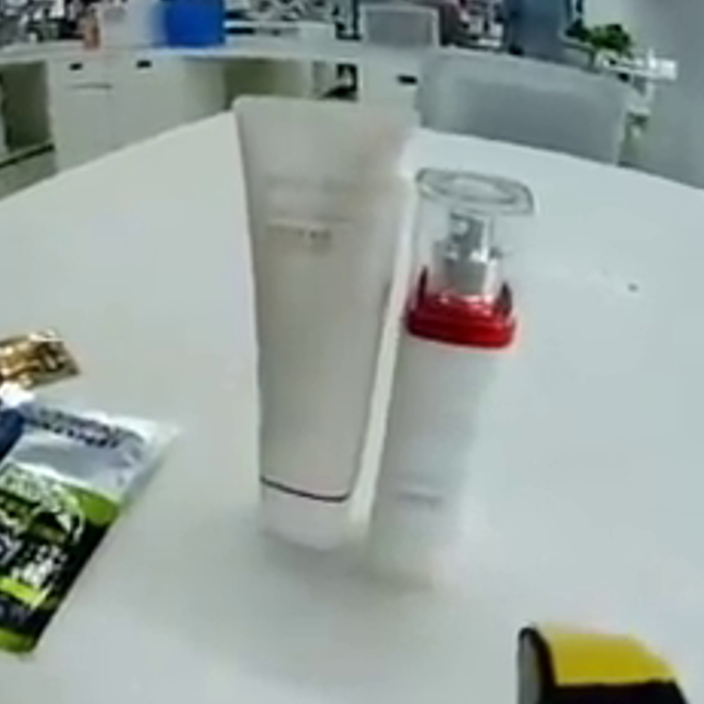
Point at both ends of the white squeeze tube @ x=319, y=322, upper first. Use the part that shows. x=324, y=99 and x=303, y=546
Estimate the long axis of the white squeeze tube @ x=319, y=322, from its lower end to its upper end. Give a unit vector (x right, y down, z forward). x=0.07, y=-0.89, z=-0.45
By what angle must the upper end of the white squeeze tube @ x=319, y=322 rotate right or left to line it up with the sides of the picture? Turn it left by 3°
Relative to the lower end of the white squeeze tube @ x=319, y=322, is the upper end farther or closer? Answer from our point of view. Closer
